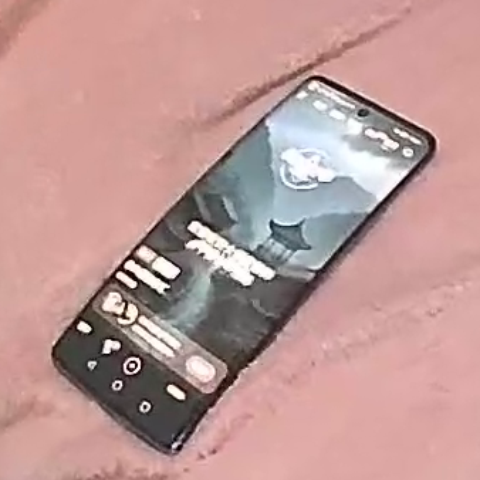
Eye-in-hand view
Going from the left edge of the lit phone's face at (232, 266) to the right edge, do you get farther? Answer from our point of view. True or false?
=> false
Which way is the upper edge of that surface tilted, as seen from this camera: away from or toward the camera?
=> away from the camera
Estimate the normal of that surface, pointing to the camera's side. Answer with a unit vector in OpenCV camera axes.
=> [-0.18, -0.60, -0.78]
